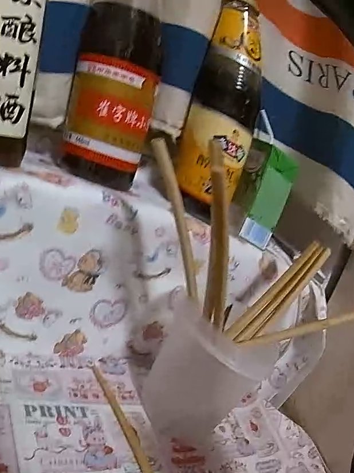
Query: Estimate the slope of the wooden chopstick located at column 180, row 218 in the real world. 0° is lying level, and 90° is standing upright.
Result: 53°
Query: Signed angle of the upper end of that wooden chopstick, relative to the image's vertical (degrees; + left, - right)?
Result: 13
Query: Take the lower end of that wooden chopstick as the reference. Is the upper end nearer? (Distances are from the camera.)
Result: Yep
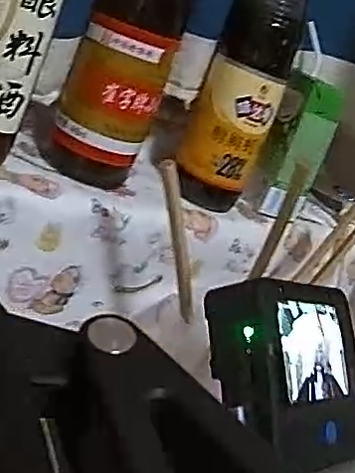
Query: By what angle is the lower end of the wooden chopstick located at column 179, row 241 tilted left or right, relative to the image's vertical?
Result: Right by 8°
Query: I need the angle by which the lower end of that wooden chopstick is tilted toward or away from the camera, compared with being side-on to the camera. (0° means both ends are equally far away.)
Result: Away by 42°
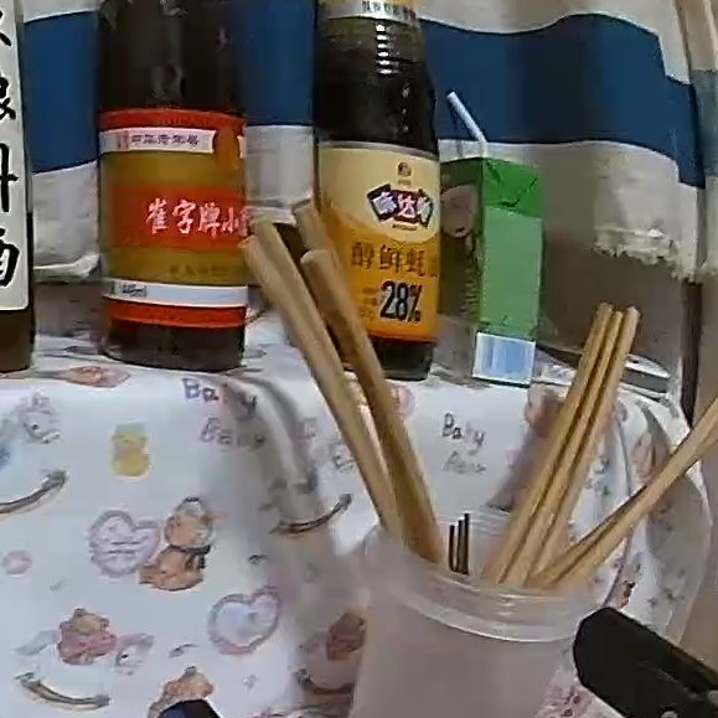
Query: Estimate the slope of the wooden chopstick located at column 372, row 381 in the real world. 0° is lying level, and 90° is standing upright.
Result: 53°
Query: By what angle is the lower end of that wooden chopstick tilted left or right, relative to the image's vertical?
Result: Right by 21°
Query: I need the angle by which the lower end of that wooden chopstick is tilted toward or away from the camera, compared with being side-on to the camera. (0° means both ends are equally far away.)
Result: Away by 35°
